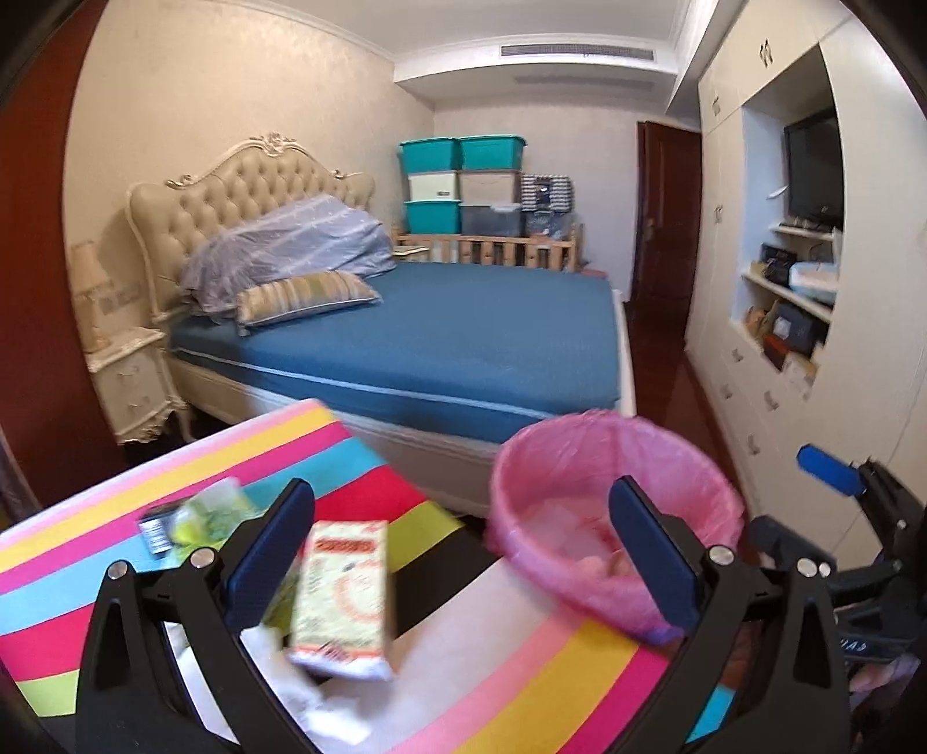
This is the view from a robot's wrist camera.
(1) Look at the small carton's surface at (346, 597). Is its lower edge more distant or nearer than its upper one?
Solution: nearer
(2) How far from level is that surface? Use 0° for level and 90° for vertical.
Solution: 3°
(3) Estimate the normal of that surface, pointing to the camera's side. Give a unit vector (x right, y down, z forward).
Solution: [0.01, -0.87, -0.49]
